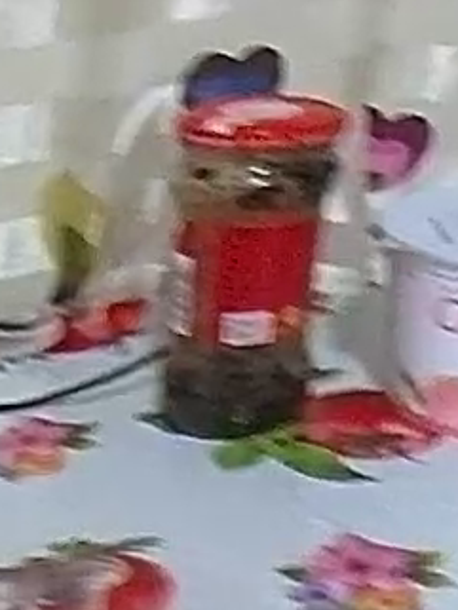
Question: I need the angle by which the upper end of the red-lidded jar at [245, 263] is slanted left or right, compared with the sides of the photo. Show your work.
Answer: Ends: upper [265, 93]; lower [233, 435]
Result: 5° right.

